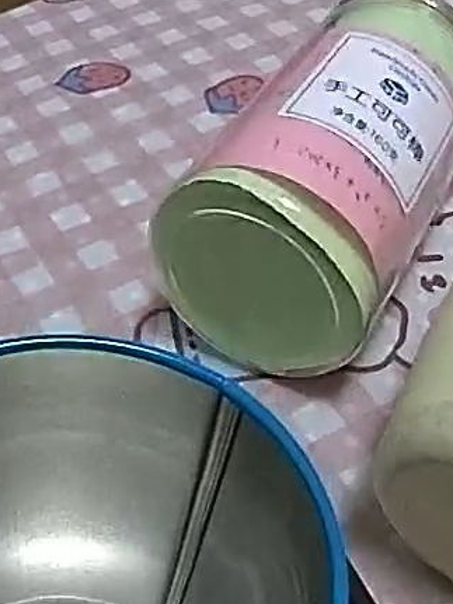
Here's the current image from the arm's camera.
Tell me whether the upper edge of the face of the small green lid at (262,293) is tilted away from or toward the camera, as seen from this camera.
Toward
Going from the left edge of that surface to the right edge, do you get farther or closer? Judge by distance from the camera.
Closer
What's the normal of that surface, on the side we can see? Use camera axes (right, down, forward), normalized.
x=-0.46, y=0.63, z=-0.63
